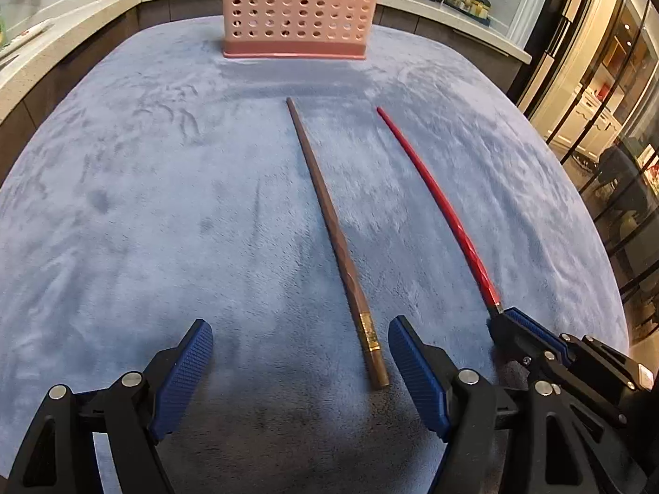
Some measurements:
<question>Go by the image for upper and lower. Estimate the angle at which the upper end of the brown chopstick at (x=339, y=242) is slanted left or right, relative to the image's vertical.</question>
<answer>left by 18°</answer>
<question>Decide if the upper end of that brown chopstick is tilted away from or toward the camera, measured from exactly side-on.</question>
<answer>away</answer>
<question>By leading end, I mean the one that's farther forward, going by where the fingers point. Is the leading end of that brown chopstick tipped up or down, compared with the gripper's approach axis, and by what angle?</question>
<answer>up by 44°</answer>
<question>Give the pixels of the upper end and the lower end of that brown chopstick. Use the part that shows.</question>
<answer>(x=288, y=98) and (x=382, y=389)</answer>
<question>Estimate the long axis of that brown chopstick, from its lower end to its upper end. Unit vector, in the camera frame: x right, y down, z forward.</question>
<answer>(-0.26, -0.85, 0.46)</answer>
